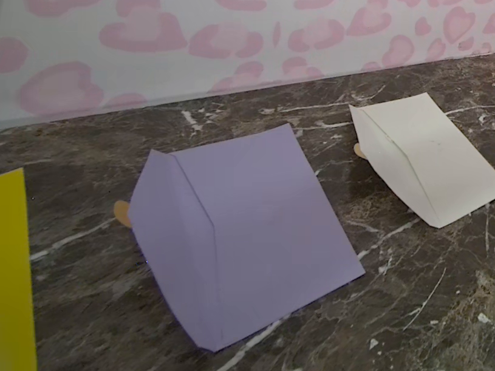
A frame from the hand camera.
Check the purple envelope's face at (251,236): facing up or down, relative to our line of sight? Up
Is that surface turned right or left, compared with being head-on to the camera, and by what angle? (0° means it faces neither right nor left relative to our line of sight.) Right by 1°
